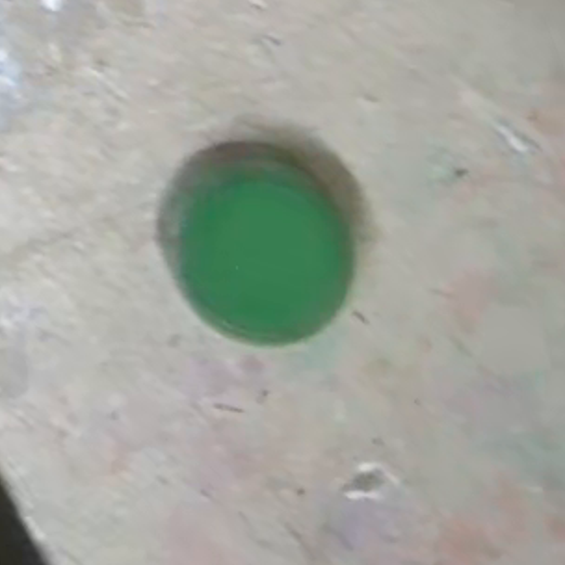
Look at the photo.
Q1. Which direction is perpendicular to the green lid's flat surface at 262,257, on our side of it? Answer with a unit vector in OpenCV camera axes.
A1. (0.24, 0.33, -0.91)

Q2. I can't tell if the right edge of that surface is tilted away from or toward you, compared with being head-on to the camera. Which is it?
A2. away

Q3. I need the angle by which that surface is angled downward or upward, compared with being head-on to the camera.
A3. 19° down

